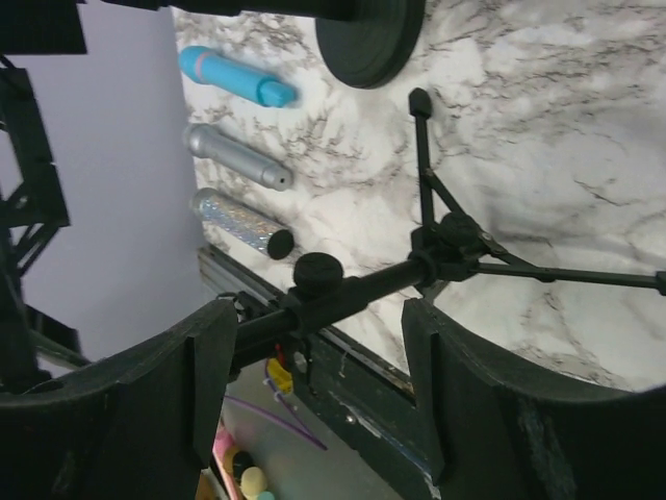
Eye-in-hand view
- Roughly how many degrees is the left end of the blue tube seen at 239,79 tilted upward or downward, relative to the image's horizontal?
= Upward by 21°.
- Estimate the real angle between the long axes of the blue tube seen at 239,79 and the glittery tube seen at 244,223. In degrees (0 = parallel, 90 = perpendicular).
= 10°.
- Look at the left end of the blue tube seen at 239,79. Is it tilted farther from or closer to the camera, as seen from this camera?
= Farther from the camera.
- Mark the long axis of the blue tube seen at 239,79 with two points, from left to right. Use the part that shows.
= 179,57 and 294,100
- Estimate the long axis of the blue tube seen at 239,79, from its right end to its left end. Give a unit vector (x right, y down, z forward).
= (-0.66, -0.45, 0.60)
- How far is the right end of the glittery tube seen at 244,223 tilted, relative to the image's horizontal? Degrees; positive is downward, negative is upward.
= 31
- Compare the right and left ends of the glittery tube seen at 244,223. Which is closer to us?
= The right end.
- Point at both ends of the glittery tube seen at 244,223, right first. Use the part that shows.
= 291,251 and 195,194
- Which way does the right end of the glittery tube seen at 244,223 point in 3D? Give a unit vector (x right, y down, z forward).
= (0.63, 0.33, -0.71)
